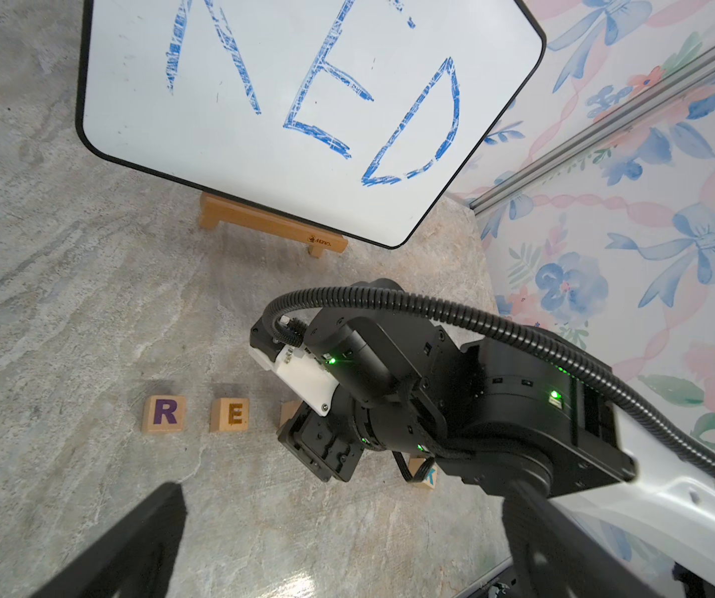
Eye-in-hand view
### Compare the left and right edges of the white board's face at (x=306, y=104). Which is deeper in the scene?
the right edge

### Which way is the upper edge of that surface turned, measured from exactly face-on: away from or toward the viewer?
toward the viewer

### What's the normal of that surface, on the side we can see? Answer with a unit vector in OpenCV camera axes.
[0.35, 0.75, -0.56]

